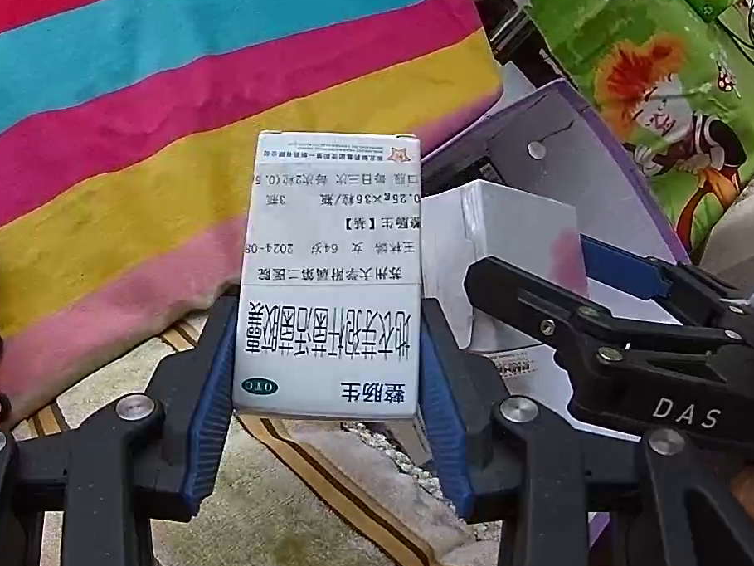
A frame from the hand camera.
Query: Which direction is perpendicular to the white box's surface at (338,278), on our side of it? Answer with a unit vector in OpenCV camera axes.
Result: (0.08, -0.22, -0.97)
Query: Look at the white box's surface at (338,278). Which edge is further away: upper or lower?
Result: Upper
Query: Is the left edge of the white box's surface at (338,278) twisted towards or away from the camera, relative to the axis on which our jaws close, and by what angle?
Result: Away by 2°
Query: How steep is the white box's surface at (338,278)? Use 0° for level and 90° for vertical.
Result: 23°
